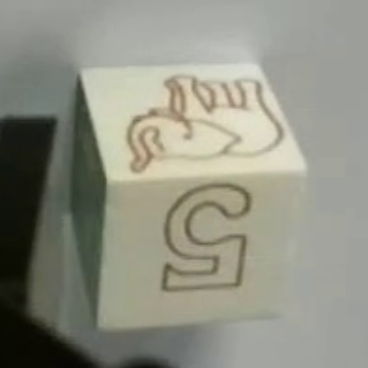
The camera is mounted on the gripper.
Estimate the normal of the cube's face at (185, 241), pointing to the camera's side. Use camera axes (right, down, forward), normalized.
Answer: x=0.20, y=0.58, z=-0.79
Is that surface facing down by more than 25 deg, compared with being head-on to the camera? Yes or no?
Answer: yes
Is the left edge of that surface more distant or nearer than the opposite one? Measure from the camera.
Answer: nearer
